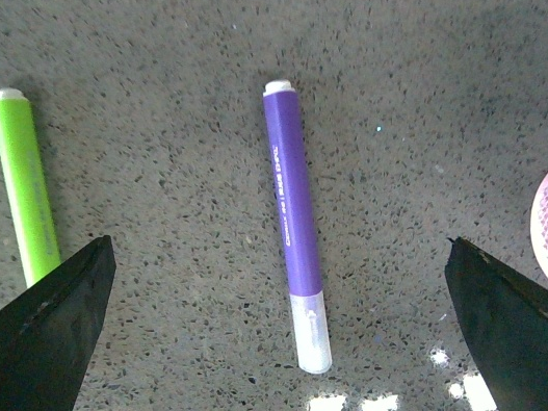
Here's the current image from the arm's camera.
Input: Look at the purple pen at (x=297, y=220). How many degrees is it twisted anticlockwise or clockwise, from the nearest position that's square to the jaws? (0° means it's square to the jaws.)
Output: Anticlockwise by 11°.
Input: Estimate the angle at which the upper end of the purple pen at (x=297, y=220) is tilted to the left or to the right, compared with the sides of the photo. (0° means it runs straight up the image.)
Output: Left by 8°.
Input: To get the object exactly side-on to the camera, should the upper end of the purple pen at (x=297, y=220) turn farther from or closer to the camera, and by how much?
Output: Turn it farther from the camera by 9°.
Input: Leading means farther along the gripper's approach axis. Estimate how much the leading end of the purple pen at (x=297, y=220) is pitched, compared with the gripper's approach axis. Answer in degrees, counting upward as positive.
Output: 60
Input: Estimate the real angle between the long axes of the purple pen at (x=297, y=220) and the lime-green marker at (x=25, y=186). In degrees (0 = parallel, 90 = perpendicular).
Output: 3°.
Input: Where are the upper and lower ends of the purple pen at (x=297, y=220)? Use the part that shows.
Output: (x=276, y=80) and (x=319, y=373)
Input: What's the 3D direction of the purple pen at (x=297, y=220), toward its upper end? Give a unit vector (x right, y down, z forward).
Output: (-0.14, -0.99, -0.10)
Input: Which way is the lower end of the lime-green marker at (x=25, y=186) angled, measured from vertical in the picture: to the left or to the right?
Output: Right.
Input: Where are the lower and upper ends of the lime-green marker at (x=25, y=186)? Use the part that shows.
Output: (x=44, y=282) and (x=6, y=88)
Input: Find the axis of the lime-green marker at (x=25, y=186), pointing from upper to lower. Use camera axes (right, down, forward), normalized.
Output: (0.19, 0.98, 0.10)
